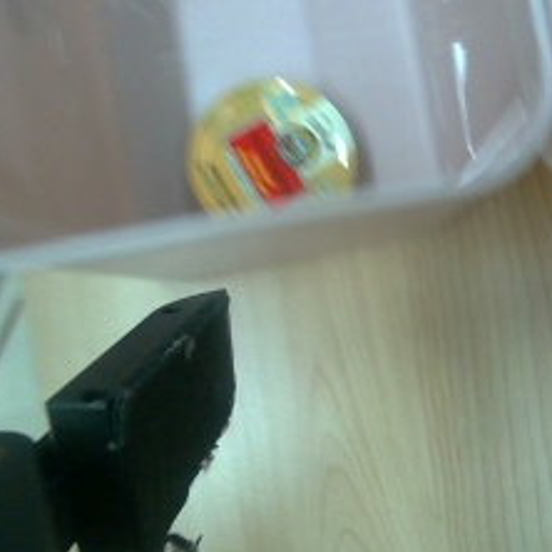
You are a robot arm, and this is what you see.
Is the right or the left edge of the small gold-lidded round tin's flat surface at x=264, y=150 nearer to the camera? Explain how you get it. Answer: Normal (right, down, forward): x=-0.20, y=-0.06, z=-0.98
Result: Right
